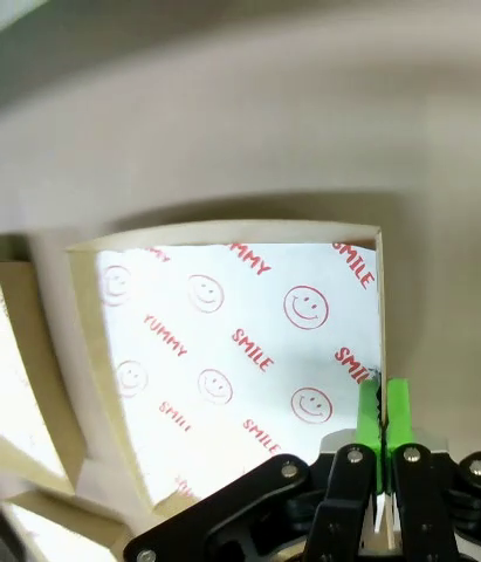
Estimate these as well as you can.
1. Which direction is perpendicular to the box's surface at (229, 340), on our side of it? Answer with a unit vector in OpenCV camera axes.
x=-0.40, y=0.25, z=-0.88
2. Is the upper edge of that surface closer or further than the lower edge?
Closer.
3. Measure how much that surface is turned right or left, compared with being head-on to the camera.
Left by 26 deg.
